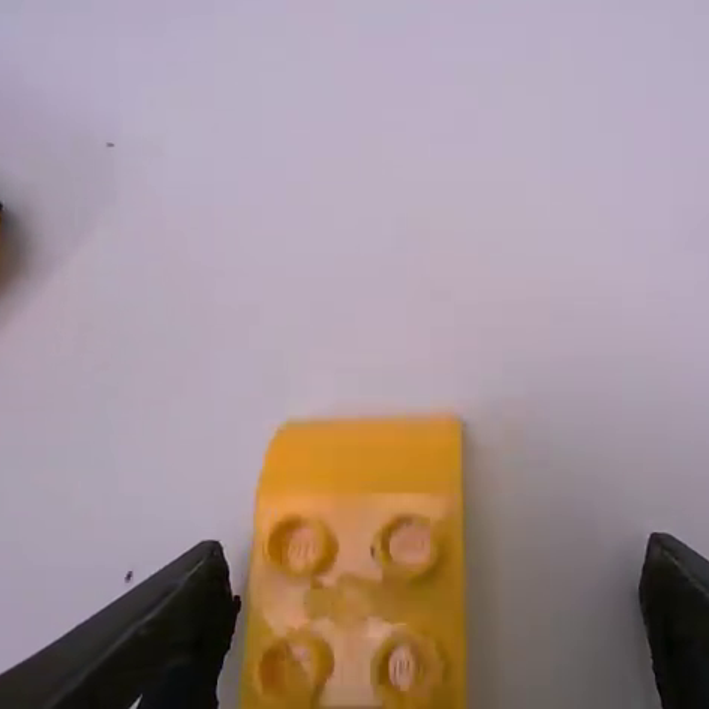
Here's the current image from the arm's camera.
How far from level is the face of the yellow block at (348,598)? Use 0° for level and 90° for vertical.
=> 2°.
